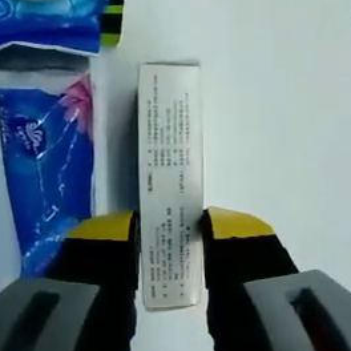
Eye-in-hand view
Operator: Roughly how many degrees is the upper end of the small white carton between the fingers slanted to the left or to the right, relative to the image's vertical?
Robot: Left by 1°.
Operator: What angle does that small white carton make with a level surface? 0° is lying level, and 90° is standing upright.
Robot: 7°.
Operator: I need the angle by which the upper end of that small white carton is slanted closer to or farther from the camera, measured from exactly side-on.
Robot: Closer by 6°.
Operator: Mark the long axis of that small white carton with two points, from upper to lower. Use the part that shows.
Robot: (169, 64) and (172, 309)
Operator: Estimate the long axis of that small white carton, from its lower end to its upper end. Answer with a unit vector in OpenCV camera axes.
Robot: x=-0.02, y=-1.00, z=-0.05
